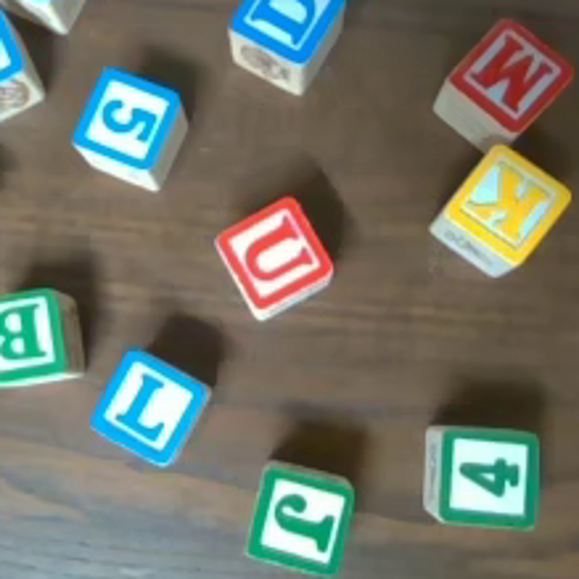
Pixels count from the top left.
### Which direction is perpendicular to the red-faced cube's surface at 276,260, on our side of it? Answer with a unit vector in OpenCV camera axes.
[-0.01, -0.09, -1.00]

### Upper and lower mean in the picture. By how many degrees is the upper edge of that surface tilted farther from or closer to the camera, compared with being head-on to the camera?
7° farther

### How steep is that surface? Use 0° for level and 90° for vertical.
2°

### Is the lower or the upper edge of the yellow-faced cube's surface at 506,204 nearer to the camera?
Lower

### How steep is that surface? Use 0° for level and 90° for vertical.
1°

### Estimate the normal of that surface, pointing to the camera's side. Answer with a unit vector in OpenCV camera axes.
[-0.01, -0.11, -0.99]

